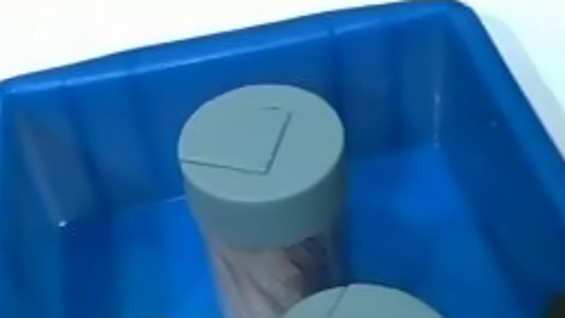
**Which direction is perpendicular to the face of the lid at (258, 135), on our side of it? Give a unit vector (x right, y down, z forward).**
x=-0.06, y=-0.69, z=-0.72

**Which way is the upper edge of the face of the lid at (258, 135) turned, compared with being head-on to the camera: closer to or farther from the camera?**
farther

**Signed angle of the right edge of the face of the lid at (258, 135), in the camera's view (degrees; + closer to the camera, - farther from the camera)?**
6

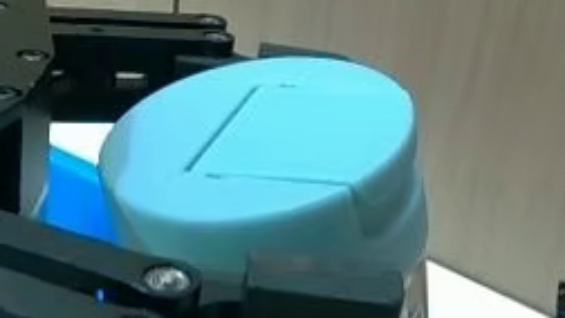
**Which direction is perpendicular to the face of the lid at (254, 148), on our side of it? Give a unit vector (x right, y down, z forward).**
x=-0.11, y=-0.85, z=-0.52

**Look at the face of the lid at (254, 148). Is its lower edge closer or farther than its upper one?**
closer

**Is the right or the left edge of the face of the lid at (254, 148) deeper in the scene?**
left

